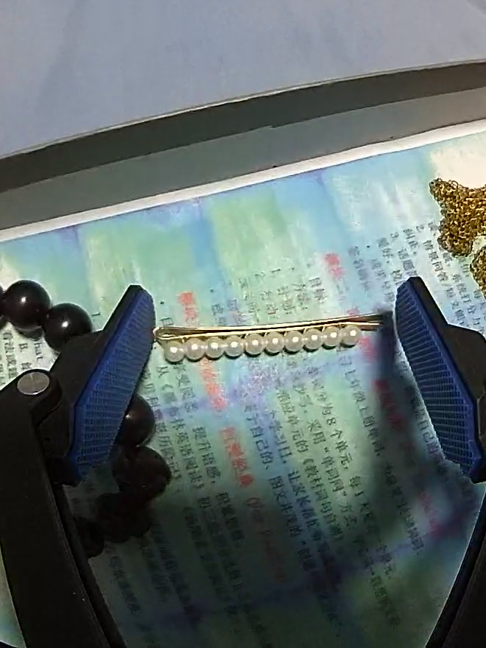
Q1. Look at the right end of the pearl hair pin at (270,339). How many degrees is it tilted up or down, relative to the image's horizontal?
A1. up by 5°

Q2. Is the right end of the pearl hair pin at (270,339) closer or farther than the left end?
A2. farther

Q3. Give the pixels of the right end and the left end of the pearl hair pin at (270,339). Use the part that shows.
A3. (385,326) and (155,345)

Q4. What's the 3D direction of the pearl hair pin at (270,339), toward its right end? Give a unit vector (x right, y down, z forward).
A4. (0.99, -0.07, 0.07)

